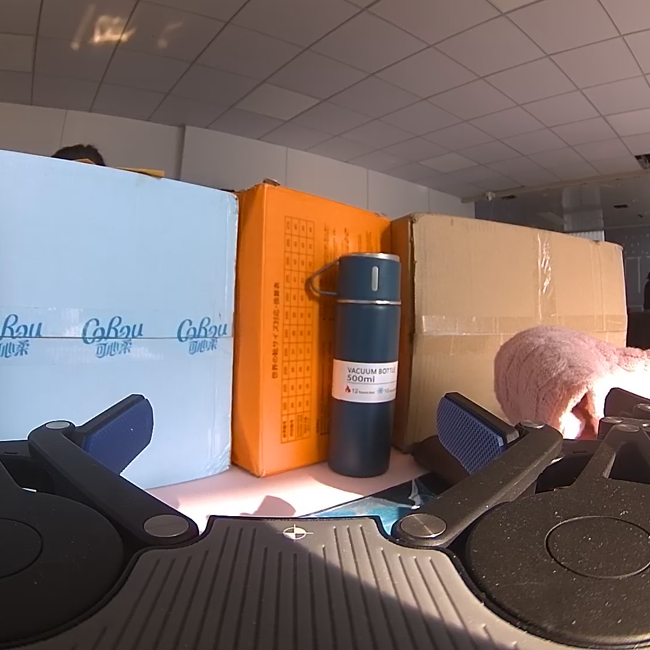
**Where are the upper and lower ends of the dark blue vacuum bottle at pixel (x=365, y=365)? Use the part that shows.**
(x=370, y=252) and (x=356, y=476)

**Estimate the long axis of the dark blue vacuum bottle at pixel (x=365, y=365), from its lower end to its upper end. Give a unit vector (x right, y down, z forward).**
x=0.05, y=-1.00, z=-0.03

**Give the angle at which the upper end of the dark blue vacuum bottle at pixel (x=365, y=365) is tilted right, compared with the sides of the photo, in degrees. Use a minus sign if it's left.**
4

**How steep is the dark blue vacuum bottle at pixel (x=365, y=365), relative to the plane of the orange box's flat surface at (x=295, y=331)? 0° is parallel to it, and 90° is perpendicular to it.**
2°

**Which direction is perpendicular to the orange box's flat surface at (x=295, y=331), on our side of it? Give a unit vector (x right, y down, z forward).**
x=0.69, y=0.02, z=-0.72

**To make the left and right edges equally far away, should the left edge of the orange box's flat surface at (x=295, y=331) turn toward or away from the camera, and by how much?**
turn it 40° away from the camera

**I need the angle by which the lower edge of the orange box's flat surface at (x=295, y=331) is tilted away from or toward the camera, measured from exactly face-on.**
2° away

